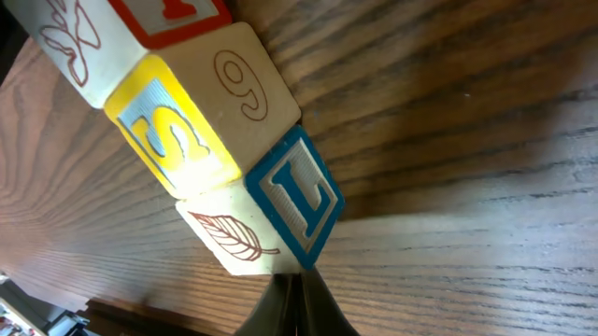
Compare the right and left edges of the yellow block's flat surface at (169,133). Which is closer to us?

The right edge.

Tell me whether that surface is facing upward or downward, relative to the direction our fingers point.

Downward.

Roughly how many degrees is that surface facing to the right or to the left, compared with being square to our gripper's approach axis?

24° to the left.

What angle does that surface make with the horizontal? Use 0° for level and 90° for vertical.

2°.

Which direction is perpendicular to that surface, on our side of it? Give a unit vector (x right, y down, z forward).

(-0.40, 0.53, -0.75)

